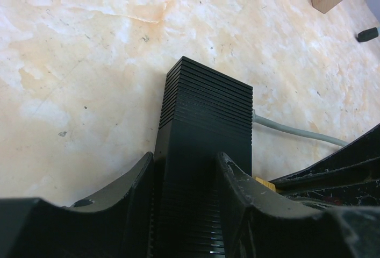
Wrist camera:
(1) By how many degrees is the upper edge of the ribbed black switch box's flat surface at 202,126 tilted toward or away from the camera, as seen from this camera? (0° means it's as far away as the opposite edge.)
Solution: 19° away
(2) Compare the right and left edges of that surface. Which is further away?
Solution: right
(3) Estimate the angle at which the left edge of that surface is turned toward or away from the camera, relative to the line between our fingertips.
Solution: 27° toward
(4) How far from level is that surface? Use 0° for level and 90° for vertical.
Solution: 3°
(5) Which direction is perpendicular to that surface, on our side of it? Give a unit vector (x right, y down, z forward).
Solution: x=0.47, y=-0.27, z=-0.84
